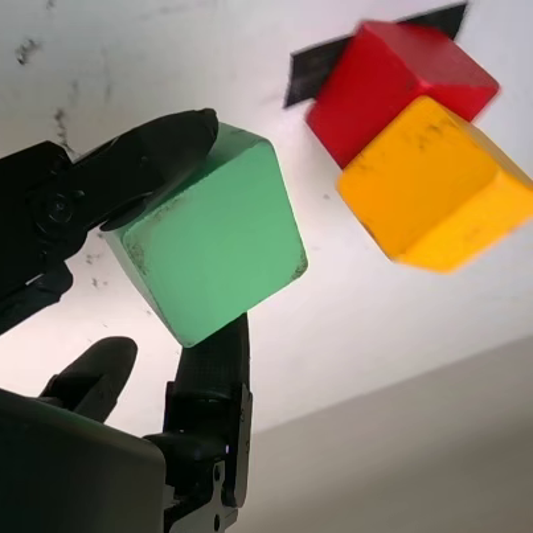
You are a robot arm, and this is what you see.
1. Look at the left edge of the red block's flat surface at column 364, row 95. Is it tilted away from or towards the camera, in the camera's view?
away
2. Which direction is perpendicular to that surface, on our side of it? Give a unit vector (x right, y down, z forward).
(-0.83, 0.07, -0.55)
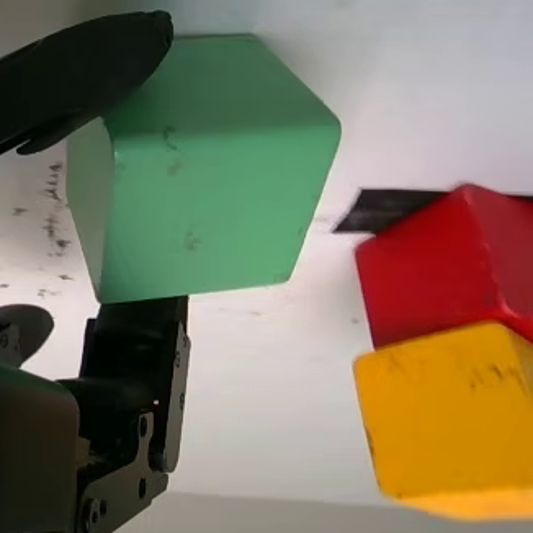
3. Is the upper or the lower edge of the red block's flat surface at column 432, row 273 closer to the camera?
lower
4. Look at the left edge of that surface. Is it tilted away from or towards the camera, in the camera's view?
away
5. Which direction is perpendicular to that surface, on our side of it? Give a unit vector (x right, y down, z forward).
(-0.81, -0.23, -0.54)
